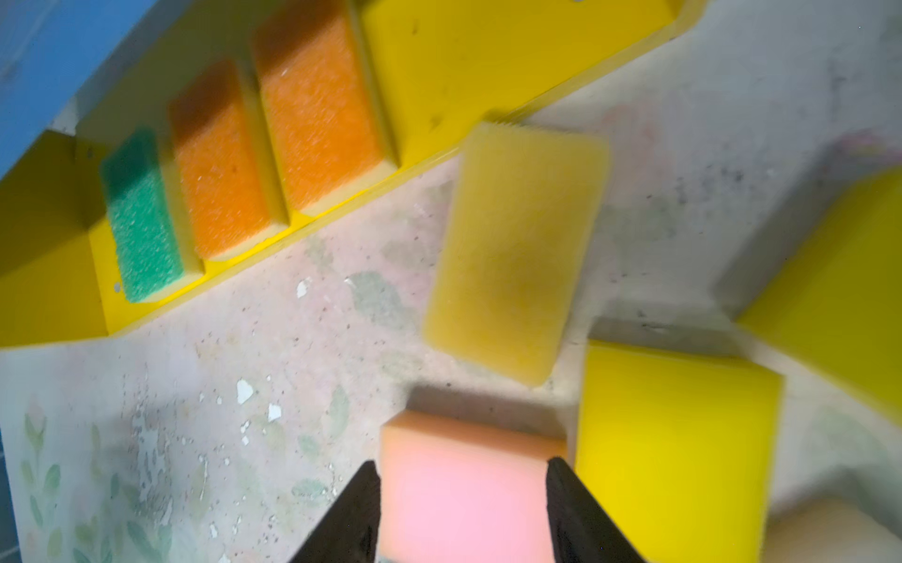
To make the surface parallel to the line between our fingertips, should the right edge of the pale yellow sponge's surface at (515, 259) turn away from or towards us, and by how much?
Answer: Turn it 17° away from us
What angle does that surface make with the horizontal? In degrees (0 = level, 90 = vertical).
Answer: 4°
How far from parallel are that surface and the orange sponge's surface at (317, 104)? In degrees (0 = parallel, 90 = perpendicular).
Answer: 4°
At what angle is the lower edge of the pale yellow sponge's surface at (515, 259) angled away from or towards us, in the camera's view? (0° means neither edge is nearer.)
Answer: 3° towards
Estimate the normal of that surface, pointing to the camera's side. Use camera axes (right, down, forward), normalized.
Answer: x=-0.30, y=0.01, z=-0.95
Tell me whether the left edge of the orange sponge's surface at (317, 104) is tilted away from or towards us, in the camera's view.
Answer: Away
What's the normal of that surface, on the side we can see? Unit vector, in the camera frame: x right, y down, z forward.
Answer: x=-0.37, y=0.03, z=-0.93
